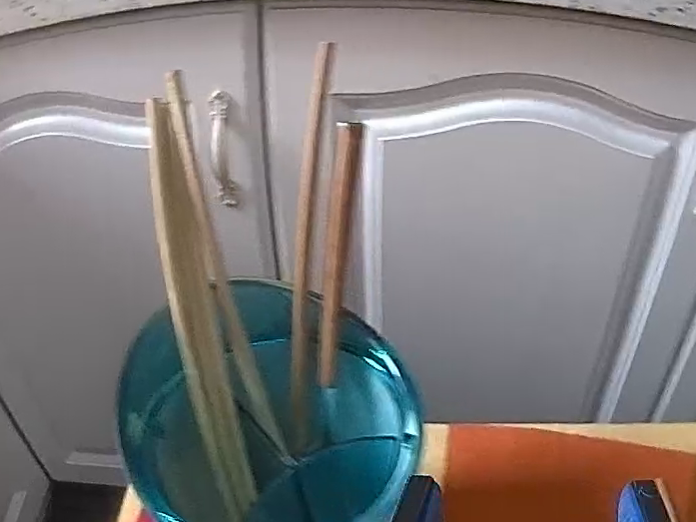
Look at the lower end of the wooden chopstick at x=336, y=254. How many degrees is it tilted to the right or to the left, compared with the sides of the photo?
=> Left by 6 degrees
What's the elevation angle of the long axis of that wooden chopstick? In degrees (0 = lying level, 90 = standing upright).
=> 70 degrees
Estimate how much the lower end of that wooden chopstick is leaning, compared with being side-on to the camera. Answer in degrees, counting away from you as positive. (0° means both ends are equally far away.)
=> 17
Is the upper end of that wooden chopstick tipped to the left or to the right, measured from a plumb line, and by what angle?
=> Right by 10 degrees
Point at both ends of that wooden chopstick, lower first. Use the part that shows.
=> x=325, y=388 and x=353, y=122
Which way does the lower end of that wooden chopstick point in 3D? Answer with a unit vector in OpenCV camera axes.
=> (-0.10, 0.95, 0.28)
